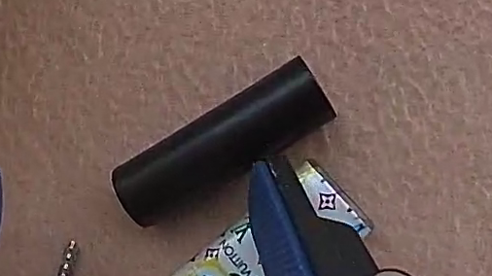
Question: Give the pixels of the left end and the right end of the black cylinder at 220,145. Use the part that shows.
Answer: 119,202 and 319,84

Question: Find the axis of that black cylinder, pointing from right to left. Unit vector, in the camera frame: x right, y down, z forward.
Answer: x=-0.86, y=0.51, z=0.10

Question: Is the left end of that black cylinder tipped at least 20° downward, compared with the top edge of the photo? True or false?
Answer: true

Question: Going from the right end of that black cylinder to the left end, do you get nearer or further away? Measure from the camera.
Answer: further away

